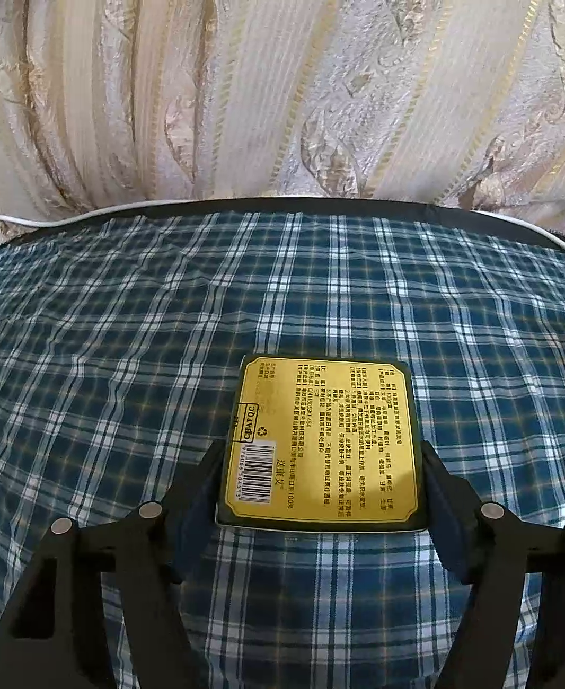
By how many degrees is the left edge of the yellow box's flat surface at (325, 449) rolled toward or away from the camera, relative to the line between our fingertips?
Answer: 3 degrees toward the camera
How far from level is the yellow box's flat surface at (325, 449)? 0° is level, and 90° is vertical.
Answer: 2 degrees
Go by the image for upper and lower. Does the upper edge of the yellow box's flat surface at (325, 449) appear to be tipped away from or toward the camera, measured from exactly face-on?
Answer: away from the camera
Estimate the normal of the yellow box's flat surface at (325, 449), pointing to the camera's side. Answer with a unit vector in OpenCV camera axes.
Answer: [-0.03, -0.63, -0.77]
